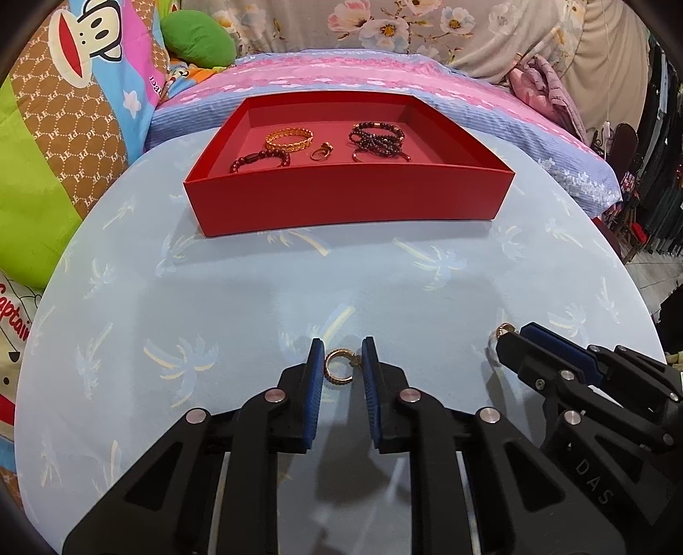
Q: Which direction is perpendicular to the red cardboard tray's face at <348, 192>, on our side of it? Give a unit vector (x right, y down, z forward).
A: x=0.13, y=0.80, z=-0.58
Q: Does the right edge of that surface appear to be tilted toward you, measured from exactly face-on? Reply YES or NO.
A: NO
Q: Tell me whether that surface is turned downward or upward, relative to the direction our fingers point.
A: down
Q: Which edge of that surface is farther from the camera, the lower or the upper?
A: the lower edge
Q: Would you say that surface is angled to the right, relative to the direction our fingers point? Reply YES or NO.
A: YES
